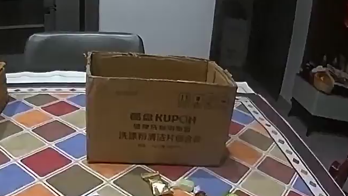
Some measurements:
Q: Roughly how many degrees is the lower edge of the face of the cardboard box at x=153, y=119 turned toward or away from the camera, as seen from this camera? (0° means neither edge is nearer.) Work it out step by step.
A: Normal (right, down, forward): x=0.17, y=0.40, z=-0.90
Result: away from the camera by 28°
